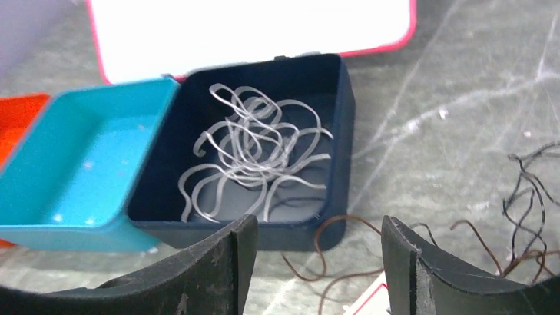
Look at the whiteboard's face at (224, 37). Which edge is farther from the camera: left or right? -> left
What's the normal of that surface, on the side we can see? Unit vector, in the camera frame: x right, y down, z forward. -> [-0.44, 0.13, -0.89]
